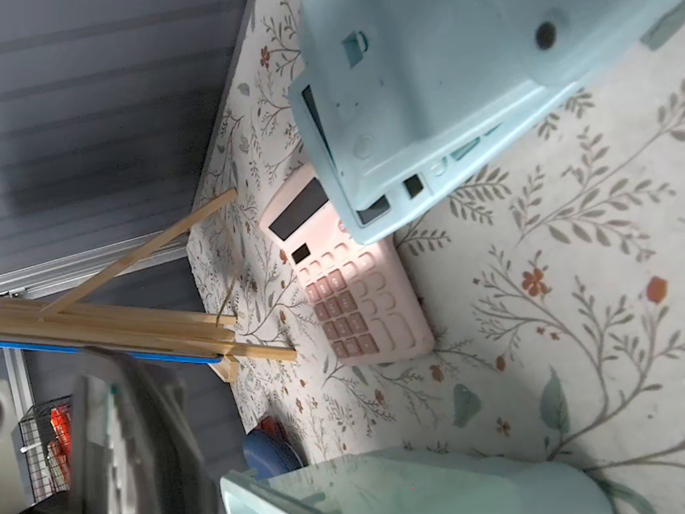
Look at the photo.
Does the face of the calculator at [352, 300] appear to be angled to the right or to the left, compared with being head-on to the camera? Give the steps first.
Normal (right, down, forward): [-0.76, 0.36, -0.53]
Result: left
